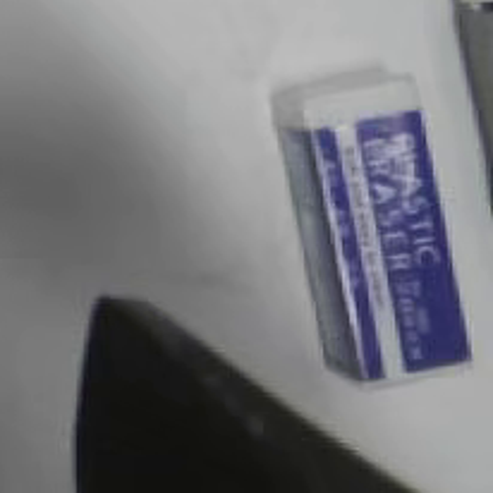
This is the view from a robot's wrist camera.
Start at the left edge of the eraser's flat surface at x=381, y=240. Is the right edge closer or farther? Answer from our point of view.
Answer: Farther
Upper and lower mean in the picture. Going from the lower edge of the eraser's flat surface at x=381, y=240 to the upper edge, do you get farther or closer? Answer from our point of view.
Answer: Closer
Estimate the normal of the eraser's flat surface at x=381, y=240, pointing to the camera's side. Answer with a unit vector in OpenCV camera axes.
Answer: (0.36, 0.16, -0.92)
